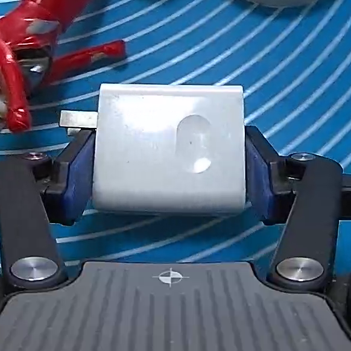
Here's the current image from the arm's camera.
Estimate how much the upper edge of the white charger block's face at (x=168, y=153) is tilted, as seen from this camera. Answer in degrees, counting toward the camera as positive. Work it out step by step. Normal (right, down, forward): x=-0.01, y=-0.09, z=-1.00
Result: -8
